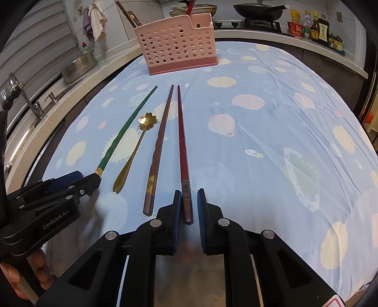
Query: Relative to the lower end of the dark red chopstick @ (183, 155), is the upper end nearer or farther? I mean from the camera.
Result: Farther.
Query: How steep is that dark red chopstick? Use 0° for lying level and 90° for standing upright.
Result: 0°.
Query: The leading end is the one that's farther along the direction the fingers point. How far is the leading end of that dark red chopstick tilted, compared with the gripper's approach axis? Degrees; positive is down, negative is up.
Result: -38
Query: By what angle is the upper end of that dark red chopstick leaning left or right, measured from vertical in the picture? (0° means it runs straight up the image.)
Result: Left by 4°.
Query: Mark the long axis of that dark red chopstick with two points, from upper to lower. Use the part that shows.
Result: (178, 85) and (188, 224)
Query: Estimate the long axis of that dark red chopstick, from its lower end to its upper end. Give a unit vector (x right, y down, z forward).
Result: x=-0.08, y=-0.78, z=0.63
